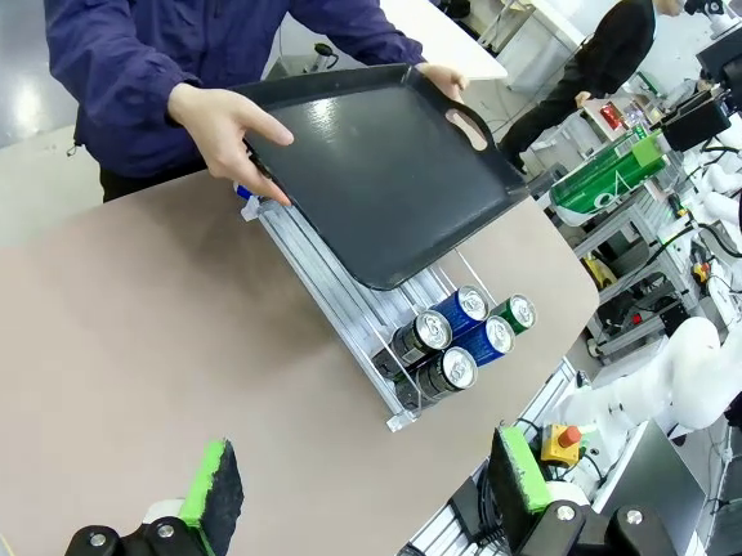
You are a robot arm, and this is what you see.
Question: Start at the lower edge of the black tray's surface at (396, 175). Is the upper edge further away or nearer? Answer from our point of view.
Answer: Further away.

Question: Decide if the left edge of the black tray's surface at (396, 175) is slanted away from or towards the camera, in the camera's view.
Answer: Towards the camera.

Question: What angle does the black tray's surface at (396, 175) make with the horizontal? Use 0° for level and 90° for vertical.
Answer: 2 degrees.

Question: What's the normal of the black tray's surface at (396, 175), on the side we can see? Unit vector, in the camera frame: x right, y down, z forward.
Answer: [0.45, -0.49, -0.75]

